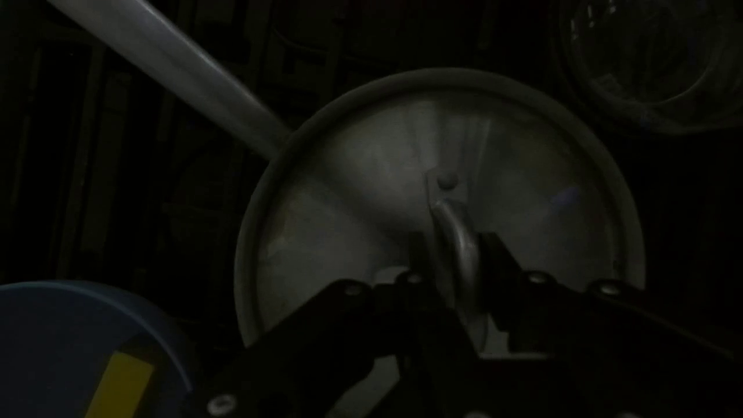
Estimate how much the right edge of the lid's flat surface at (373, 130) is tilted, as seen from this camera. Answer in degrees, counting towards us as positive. -1
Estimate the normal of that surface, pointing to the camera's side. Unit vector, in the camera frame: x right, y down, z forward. (0.01, 0.04, -1.00)
